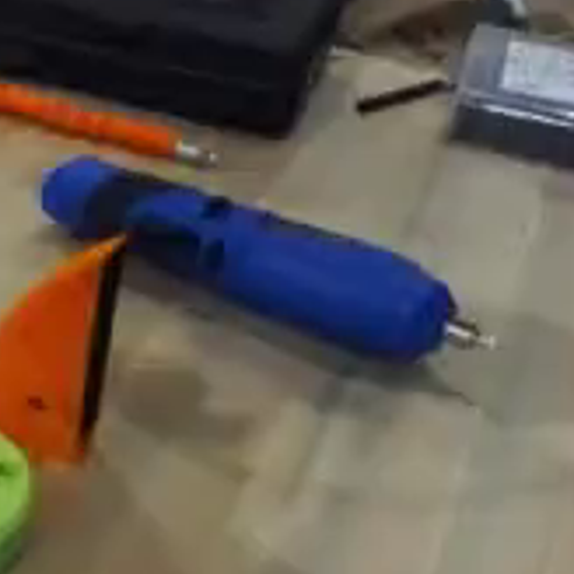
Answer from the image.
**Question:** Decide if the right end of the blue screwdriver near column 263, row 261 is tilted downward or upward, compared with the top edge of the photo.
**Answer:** downward

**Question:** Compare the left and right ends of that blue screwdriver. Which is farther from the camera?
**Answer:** the left end

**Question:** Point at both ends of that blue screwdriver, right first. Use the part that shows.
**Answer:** column 490, row 346 and column 45, row 180

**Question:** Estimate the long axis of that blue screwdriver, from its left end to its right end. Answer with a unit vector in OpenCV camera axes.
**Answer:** x=0.88, y=0.35, z=-0.33

